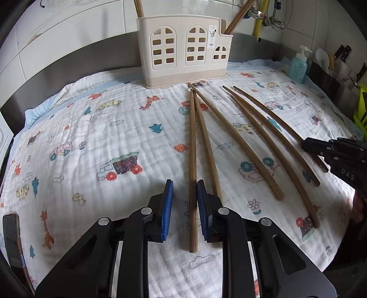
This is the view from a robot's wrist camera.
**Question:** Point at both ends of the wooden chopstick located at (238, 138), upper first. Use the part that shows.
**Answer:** (188, 82) and (281, 199)

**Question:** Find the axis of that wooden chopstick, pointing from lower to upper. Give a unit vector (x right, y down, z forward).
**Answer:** (-0.38, -0.74, 0.56)

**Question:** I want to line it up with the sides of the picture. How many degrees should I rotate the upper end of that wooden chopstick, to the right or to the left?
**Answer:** turn it 39° right

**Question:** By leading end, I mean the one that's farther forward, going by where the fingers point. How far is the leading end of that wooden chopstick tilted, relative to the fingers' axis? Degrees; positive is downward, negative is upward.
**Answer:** -37

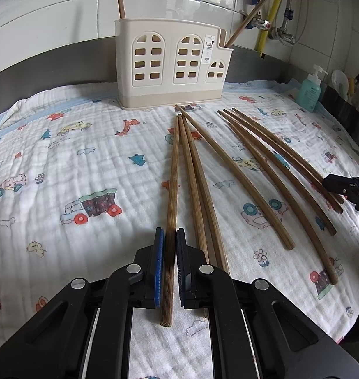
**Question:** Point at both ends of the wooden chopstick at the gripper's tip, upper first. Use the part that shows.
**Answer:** (176, 117) and (165, 326)

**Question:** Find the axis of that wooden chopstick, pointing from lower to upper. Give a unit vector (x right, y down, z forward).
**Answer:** (0.02, -0.79, 0.62)

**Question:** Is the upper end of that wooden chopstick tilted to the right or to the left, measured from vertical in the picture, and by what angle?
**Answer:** 3° right

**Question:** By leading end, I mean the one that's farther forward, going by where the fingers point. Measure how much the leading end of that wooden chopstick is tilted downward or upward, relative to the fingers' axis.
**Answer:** 36° up

